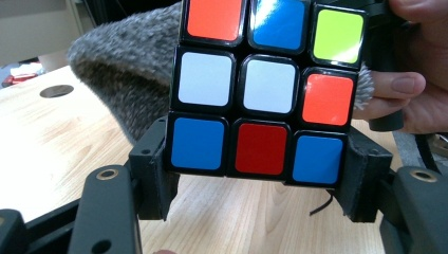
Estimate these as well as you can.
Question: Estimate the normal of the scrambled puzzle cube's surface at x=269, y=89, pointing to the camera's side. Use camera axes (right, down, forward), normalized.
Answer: x=0.06, y=0.12, z=-0.99

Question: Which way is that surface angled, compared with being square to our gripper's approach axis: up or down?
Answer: Up

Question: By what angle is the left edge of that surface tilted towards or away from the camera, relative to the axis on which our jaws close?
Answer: Towards by 3 degrees

